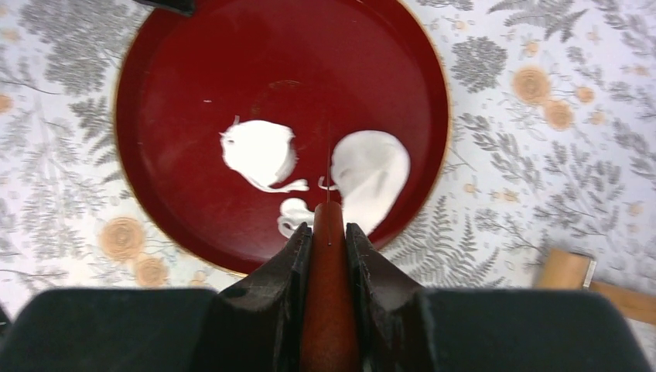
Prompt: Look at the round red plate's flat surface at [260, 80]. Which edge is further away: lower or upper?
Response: The upper edge

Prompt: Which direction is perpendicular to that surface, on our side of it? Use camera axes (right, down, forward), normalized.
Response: (0.05, -0.13, -0.99)

